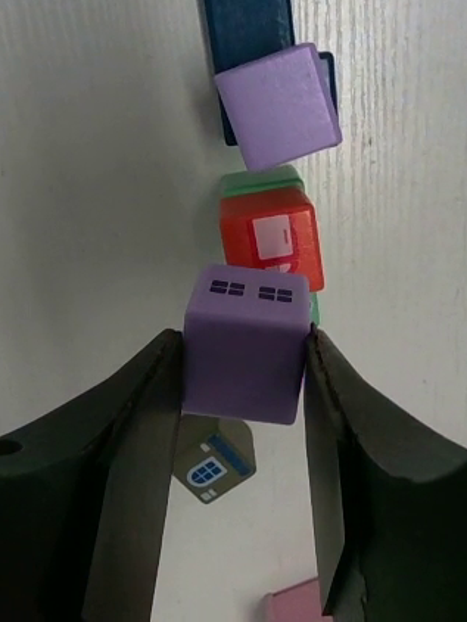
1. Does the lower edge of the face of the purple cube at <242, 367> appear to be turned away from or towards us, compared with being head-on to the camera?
away
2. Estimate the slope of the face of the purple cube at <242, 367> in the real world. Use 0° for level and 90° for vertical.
5 degrees
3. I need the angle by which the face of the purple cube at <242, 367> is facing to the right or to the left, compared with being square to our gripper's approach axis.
0 degrees
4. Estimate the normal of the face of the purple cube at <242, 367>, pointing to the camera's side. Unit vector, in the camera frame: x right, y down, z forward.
x=-0.06, y=0.43, z=-0.90
